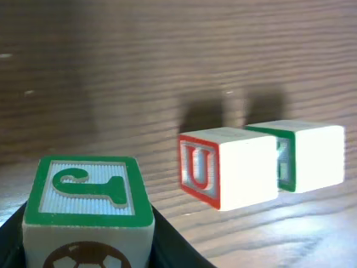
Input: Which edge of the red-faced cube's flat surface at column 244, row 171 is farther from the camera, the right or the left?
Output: the right edge
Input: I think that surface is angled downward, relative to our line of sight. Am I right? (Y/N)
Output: Y
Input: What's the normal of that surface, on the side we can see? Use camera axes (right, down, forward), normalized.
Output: [0.57, 0.12, -0.82]
